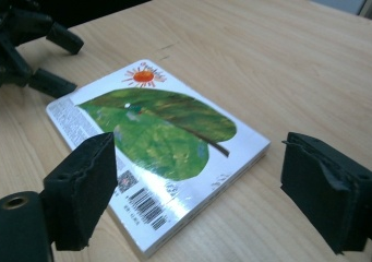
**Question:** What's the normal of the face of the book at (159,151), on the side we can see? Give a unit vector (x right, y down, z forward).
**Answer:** (-0.03, -0.68, -0.73)

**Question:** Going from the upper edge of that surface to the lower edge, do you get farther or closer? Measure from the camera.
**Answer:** closer

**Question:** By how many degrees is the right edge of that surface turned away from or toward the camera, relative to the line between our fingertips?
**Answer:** toward by 3°

